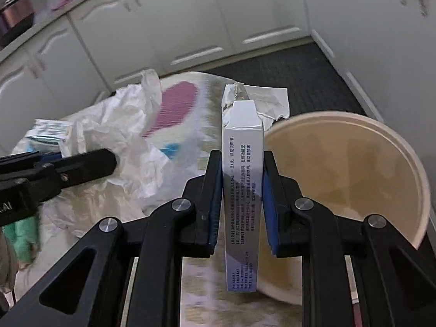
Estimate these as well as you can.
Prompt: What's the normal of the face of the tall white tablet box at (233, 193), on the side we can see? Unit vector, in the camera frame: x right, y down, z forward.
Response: x=-0.08, y=0.34, z=-0.94

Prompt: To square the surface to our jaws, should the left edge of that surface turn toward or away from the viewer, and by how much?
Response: 0 degrees

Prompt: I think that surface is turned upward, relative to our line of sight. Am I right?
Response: no

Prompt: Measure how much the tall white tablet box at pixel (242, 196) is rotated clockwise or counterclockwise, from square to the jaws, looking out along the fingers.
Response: clockwise by 1 degree

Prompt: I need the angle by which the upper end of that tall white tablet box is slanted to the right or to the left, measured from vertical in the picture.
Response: to the right by 2 degrees

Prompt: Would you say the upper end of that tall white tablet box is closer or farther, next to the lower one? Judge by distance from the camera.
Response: closer

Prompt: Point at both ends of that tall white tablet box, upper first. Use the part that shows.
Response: (244, 98) and (239, 292)

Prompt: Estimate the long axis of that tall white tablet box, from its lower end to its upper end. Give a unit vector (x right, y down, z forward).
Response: x=0.00, y=-0.94, z=-0.33

